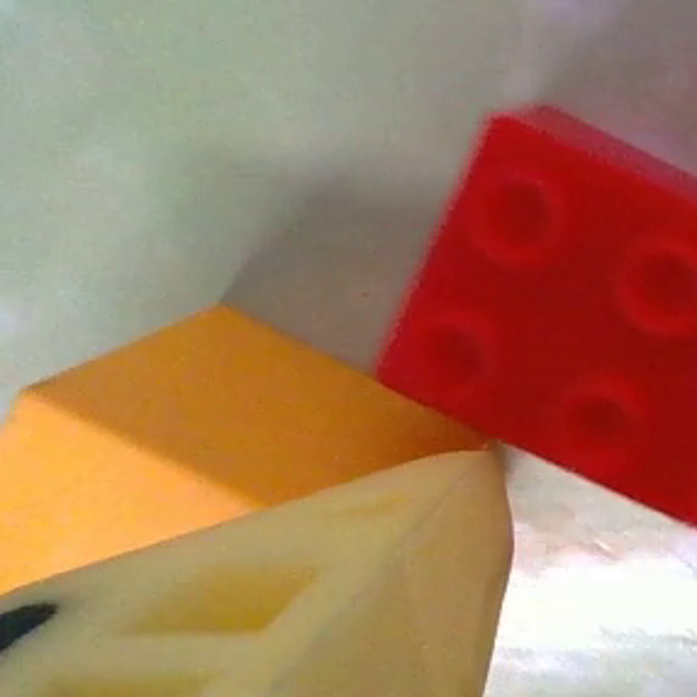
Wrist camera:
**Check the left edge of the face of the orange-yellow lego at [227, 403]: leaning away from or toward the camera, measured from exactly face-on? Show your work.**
Normal (right, down, forward): x=0.37, y=-0.81, z=-0.45
Result: Toward

